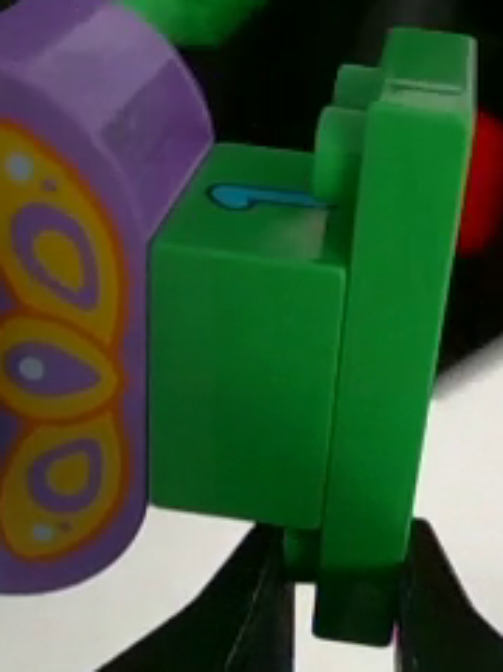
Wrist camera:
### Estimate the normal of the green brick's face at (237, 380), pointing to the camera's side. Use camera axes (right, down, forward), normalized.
[-0.19, 0.49, -0.85]

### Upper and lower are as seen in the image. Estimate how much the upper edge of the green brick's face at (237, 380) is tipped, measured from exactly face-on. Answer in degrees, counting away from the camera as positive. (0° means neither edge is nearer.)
-32

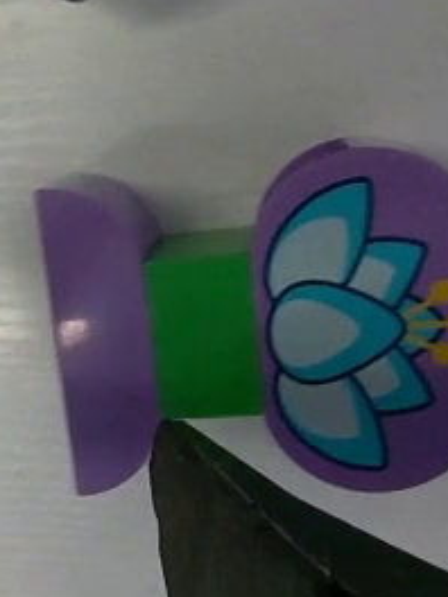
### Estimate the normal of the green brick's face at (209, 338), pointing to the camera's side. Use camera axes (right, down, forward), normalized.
[-0.10, 0.19, -0.98]

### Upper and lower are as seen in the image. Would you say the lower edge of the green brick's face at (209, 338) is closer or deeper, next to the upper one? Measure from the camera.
deeper

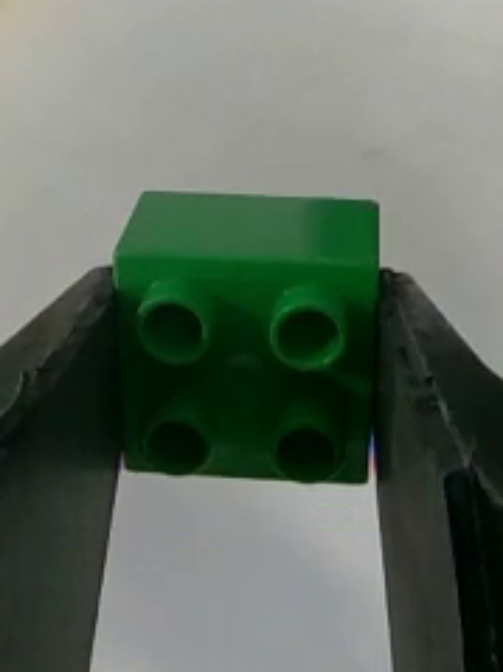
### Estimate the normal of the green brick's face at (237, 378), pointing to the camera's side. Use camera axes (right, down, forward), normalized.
[-0.06, 0.54, -0.84]

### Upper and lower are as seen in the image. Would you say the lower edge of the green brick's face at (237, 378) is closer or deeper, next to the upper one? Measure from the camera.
deeper

